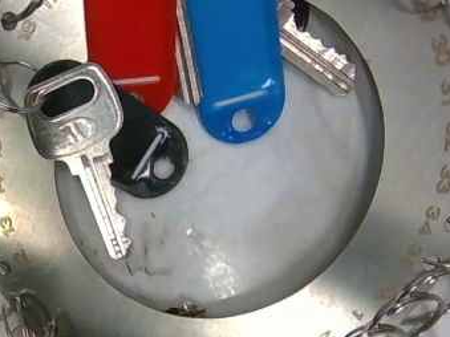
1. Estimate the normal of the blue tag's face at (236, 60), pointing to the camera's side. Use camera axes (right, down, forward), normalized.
x=0.07, y=-0.01, z=-1.00
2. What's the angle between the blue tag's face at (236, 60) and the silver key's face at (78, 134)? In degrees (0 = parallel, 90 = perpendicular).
17°
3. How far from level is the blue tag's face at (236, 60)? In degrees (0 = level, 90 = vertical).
8°
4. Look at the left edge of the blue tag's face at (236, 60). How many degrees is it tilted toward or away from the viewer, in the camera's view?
toward the viewer by 5°
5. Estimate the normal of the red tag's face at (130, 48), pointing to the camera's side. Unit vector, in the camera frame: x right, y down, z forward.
x=0.17, y=-0.03, z=-0.99
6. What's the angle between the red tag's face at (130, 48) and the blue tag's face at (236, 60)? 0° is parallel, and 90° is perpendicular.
5°
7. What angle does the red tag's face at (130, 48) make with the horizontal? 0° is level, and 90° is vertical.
4°
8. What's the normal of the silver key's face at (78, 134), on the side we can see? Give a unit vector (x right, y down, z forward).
x=0.27, y=0.20, z=-0.94
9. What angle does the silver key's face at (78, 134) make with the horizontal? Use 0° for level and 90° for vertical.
11°
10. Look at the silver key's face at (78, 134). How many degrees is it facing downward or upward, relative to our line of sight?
downward by 7°
